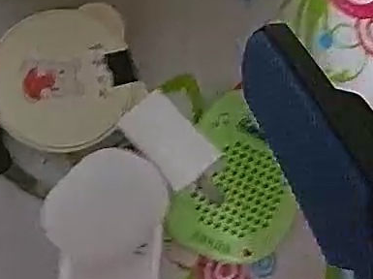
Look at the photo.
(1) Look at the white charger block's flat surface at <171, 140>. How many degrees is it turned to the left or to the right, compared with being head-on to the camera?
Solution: to the left by 5°
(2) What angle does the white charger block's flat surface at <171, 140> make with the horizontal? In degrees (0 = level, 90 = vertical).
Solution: 19°
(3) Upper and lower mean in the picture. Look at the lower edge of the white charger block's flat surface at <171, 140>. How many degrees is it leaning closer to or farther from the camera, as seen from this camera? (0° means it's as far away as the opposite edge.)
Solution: closer to the camera by 11°
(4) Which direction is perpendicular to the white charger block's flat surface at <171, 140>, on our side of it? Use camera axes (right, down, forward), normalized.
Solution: [-0.06, -0.19, -0.98]
